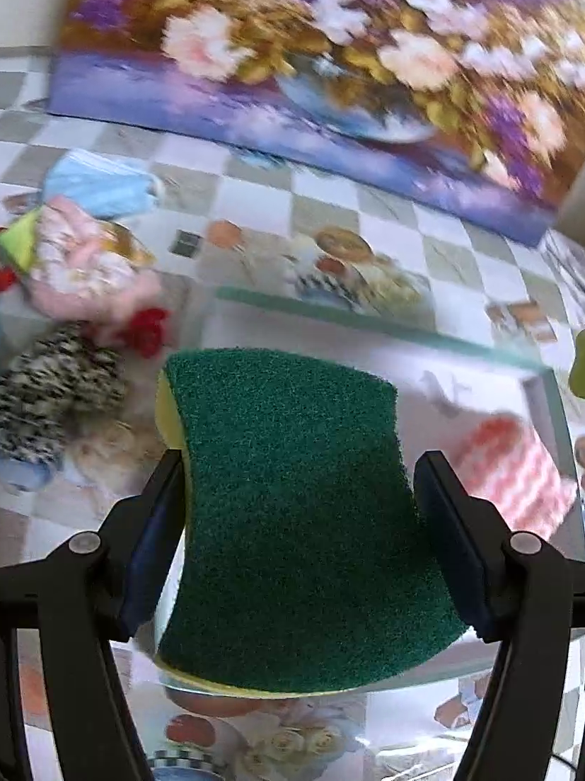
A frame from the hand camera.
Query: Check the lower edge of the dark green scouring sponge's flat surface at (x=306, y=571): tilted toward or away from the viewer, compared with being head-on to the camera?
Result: toward
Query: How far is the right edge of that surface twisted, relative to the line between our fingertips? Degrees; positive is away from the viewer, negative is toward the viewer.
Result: 12
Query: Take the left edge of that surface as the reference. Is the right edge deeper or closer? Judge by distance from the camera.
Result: deeper
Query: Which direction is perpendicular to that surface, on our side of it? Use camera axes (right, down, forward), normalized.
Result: (0.20, -0.58, -0.79)
